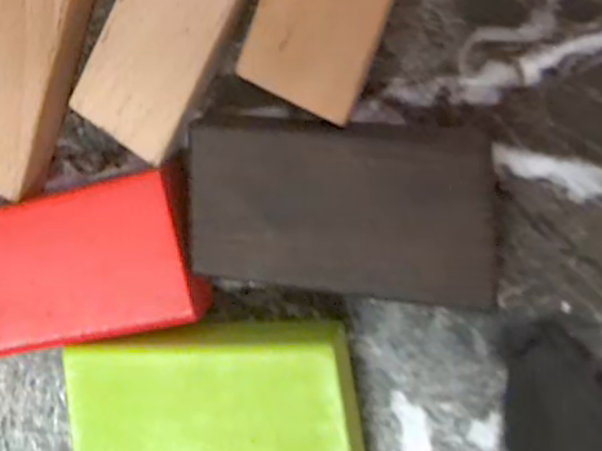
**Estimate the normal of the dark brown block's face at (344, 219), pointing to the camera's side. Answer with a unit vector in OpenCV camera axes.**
[-0.20, 0.25, -0.95]

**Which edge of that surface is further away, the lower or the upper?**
Lower.

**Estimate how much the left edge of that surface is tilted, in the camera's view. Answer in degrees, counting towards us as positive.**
-9

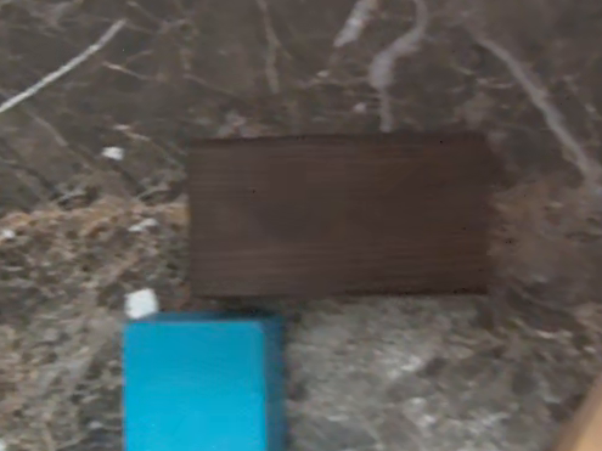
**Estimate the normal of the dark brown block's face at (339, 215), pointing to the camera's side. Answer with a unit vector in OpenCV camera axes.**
[-0.24, 0.04, -0.97]

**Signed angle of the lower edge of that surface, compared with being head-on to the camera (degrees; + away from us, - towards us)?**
2

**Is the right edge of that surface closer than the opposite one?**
Yes.

